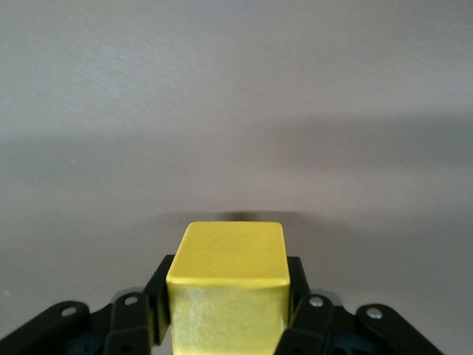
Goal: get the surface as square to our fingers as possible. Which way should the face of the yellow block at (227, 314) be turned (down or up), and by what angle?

turn it 9° up

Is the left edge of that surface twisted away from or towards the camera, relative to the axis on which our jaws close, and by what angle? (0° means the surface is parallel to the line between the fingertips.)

1° away

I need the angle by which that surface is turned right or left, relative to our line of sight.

6° left

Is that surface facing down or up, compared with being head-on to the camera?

down

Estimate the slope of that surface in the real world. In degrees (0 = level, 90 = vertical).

8°

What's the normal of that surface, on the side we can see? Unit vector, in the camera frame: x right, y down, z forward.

[-0.06, 0.33, -0.94]

